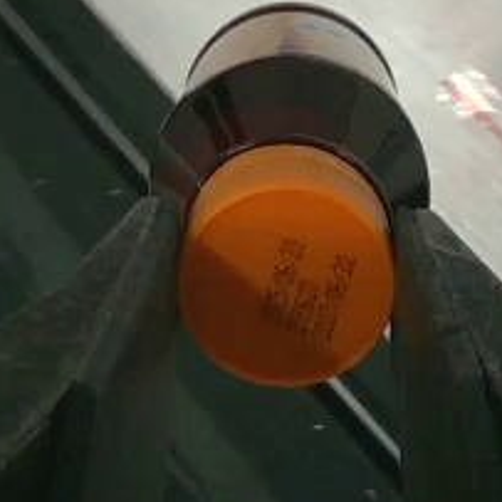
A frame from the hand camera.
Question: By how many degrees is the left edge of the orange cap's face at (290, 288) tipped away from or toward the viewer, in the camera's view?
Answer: 1 deg away

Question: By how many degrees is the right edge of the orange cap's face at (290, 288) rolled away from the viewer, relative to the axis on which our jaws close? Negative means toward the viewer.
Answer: 0

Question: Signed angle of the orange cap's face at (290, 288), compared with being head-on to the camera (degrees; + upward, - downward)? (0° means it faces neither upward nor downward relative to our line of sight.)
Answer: -22

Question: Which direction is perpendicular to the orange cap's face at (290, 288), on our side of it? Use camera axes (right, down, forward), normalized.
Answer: (-0.05, 0.34, -0.94)

